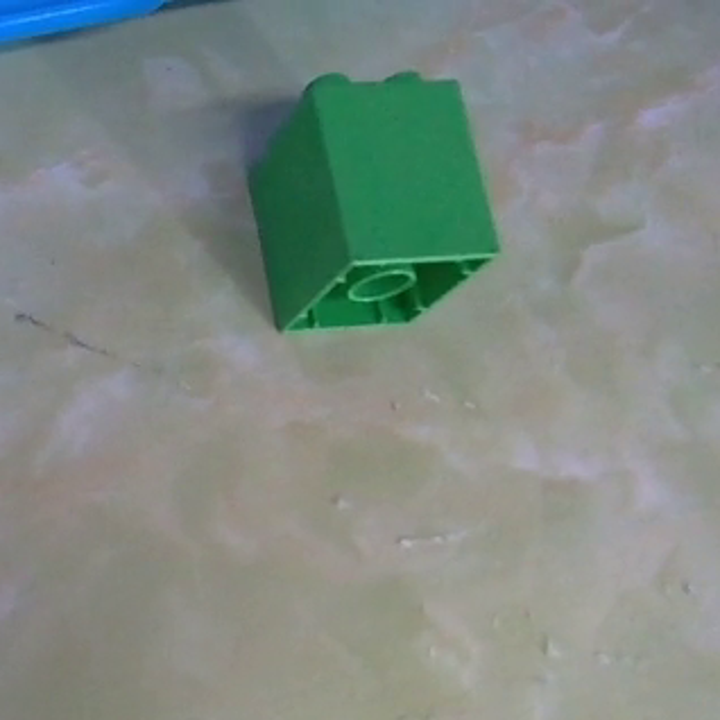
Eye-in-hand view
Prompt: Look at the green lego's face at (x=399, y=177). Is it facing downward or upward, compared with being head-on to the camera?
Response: Up

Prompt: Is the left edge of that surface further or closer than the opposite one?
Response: Closer

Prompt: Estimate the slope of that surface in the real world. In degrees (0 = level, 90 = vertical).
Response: 0 degrees

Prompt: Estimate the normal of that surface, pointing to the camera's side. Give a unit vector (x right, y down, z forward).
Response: [0.47, -0.37, -0.80]

